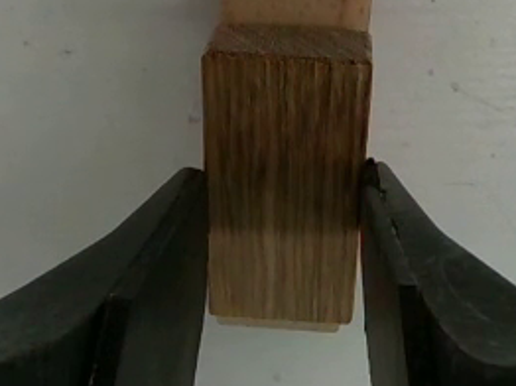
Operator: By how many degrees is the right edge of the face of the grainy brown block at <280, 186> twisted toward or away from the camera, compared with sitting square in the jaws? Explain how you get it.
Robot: Normal (right, down, forward): [-0.12, 0.51, -0.85]
Line between the fingertips: [1.00, -0.01, -0.08]
Result: Toward by 3 degrees.
